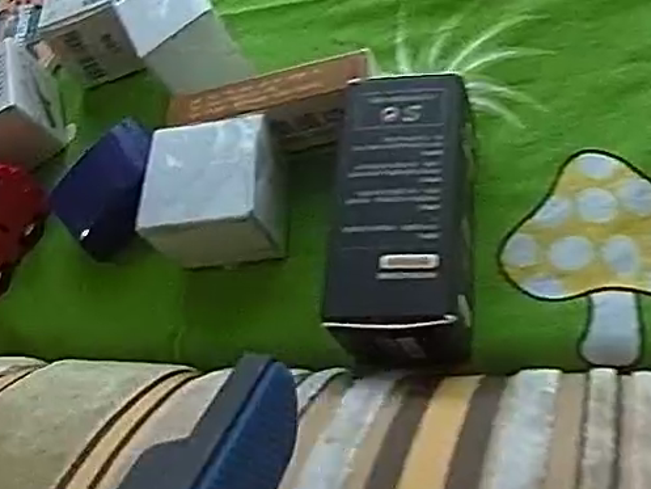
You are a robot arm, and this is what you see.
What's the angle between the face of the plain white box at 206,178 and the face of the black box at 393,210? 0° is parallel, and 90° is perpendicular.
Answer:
0 deg.
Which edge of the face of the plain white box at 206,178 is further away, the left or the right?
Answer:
Left.
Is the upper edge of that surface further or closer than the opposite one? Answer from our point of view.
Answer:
Further.
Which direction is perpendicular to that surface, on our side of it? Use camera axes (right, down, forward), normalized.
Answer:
x=-0.30, y=-0.41, z=-0.86
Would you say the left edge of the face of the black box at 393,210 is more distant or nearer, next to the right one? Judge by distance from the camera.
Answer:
More distant.
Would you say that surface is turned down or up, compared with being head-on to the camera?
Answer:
Up.
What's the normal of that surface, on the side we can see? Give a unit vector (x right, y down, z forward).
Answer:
x=-0.30, y=-0.41, z=-0.86
